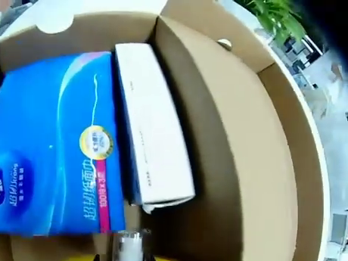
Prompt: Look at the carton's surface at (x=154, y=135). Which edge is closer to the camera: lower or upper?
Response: The lower edge.

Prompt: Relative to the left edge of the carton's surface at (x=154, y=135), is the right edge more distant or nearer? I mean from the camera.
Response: More distant.

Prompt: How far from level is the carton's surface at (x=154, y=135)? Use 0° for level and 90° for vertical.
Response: 1°.

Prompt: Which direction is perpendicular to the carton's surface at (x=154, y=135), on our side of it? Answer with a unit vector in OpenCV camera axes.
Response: (0.34, -0.45, -0.83)

